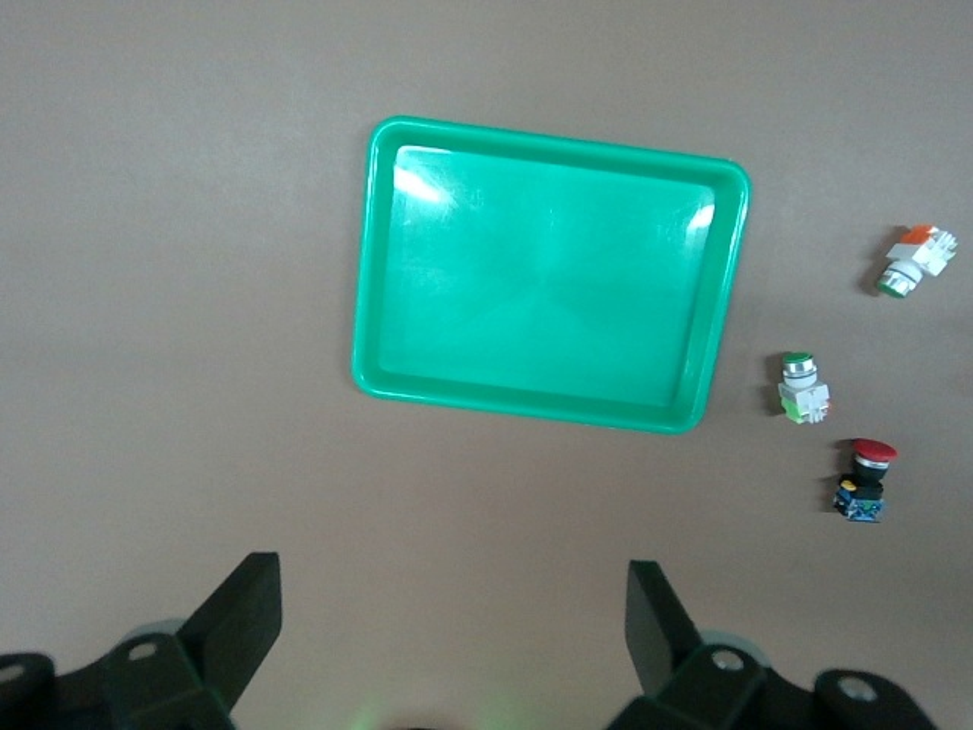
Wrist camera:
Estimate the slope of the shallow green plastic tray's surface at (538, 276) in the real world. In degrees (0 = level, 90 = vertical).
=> 0°.
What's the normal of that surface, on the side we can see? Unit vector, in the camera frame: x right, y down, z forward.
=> x=-0.01, y=0.24, z=-0.97
